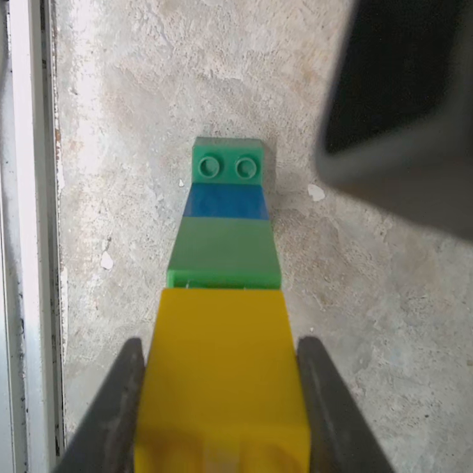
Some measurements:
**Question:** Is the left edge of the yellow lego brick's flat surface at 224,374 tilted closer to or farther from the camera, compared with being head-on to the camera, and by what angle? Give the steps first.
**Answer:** Normal (right, down, forward): (0.01, -0.88, -0.47)
Result: 0 degrees

